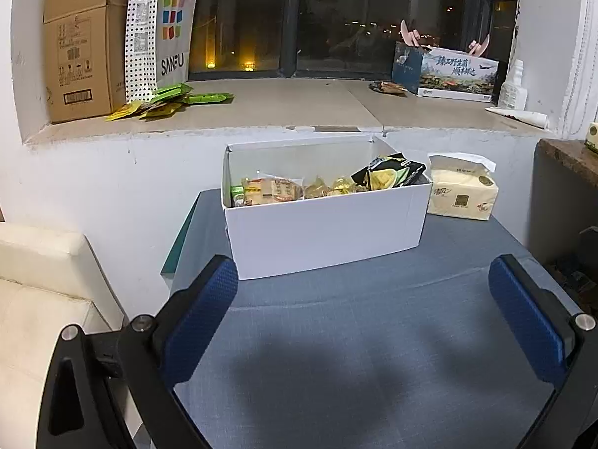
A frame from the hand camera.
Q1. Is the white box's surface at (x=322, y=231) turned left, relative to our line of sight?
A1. No

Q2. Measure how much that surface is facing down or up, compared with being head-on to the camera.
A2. 39° down

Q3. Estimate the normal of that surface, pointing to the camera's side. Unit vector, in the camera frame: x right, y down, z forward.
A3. x=0.22, y=0.59, z=-0.78

